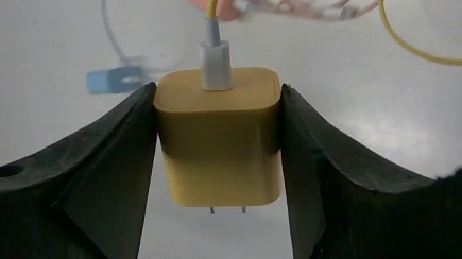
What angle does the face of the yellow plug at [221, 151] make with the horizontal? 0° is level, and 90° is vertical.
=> 40 deg
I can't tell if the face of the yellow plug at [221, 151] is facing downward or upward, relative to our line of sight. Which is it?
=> Down
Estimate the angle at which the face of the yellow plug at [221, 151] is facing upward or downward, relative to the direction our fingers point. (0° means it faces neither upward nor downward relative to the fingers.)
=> Up by 25 deg
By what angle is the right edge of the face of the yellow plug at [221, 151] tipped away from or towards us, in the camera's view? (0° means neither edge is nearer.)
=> Towards by 5 deg
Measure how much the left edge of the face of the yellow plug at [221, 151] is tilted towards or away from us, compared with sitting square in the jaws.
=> Away by 2 deg
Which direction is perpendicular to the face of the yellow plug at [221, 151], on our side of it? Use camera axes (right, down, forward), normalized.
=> [-0.05, 0.59, -0.80]
